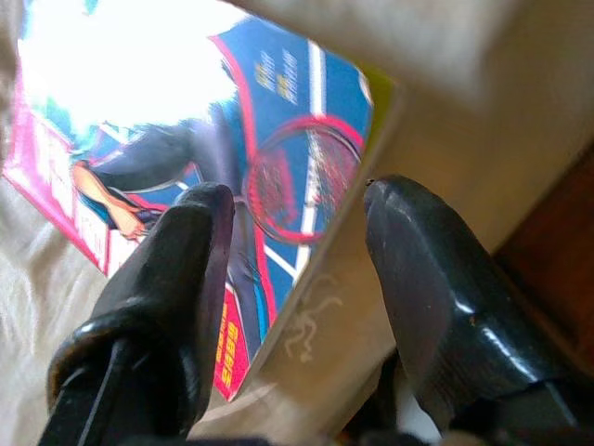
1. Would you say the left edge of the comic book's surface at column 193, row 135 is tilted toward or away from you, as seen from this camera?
away from me
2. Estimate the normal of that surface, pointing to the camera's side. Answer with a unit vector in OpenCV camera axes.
[-0.46, 0.18, -0.87]
